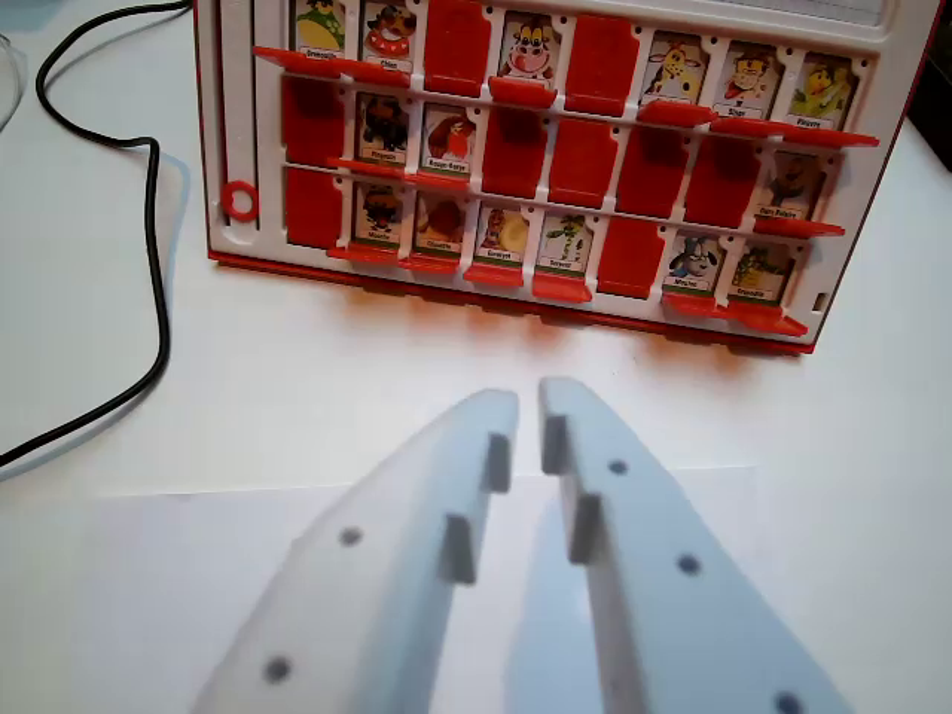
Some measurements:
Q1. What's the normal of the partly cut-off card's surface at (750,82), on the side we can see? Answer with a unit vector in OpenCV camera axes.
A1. x=-0.12, y=0.45, z=-0.89

